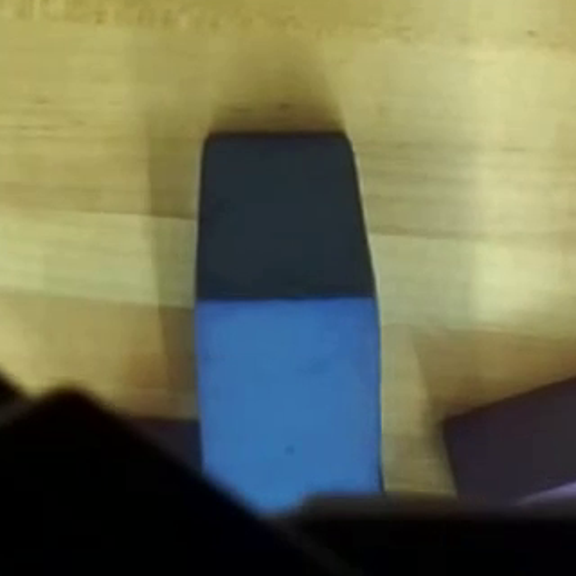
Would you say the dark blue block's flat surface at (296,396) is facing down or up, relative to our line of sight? Down
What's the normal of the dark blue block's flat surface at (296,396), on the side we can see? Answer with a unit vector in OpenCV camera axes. (0.01, 0.52, -0.86)
